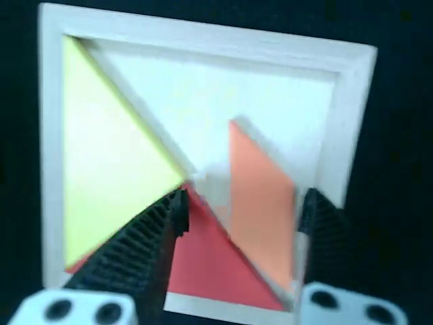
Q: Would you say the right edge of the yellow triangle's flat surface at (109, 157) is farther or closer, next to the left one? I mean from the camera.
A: closer
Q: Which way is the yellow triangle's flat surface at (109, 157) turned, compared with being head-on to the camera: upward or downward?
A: downward
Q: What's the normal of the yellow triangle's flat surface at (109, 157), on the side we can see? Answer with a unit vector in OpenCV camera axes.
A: [-0.09, 0.29, -0.95]
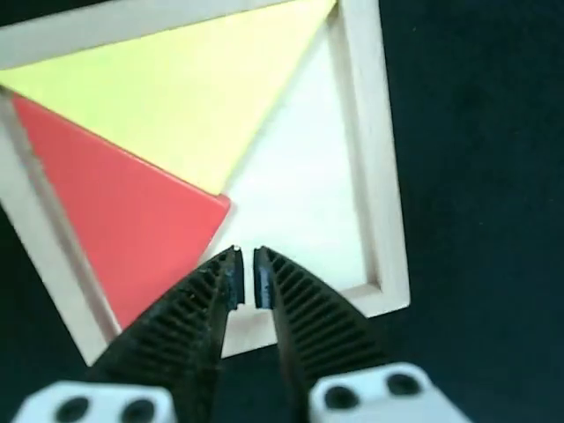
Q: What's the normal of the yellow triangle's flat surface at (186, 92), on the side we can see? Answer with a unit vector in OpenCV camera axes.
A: [0.15, 0.35, -0.92]
